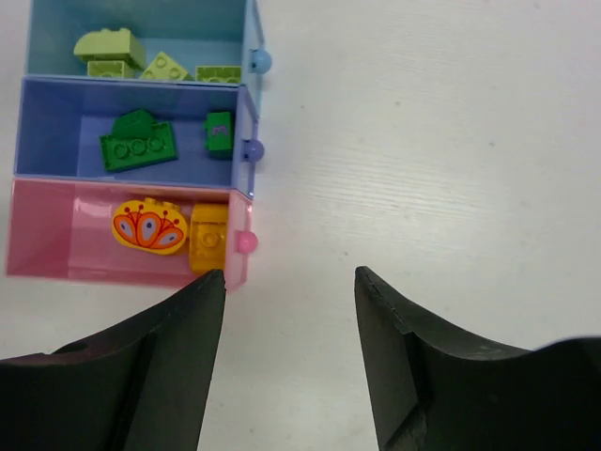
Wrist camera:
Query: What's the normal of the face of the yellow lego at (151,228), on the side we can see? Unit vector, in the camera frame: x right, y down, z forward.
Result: (-0.02, -0.08, -1.00)
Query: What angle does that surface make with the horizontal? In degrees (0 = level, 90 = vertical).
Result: 2 deg
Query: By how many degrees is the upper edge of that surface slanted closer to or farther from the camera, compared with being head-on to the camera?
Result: farther by 4 deg
